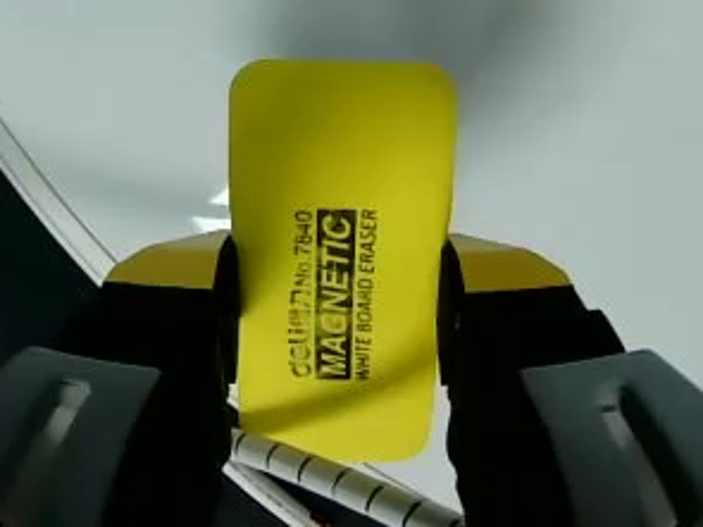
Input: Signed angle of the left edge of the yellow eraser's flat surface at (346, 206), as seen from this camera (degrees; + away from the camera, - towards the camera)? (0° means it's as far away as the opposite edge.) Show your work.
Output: Normal (right, down, forward): (0.06, 0.31, -0.95)
Result: -3
